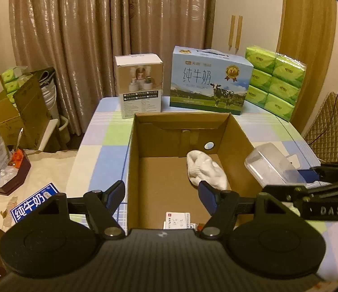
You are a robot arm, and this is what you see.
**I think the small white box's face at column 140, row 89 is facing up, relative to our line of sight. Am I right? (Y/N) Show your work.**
Normal (right, down, forward): x=0.31, y=0.66, z=-0.69
Result: N

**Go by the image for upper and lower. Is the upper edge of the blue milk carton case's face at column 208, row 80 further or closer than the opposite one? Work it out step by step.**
Normal (right, down, forward): x=-0.10, y=0.67, z=-0.74
Result: Closer.

